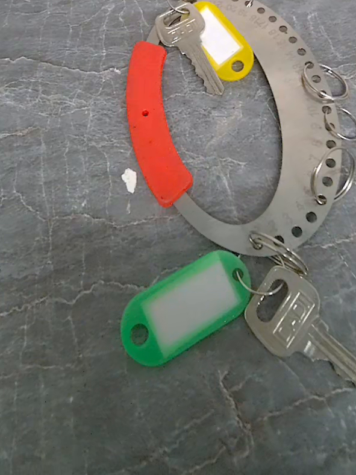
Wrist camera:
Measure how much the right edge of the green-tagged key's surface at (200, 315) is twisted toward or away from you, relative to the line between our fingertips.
Away by 5°.
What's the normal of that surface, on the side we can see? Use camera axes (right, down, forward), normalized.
(0.08, -0.06, -0.99)
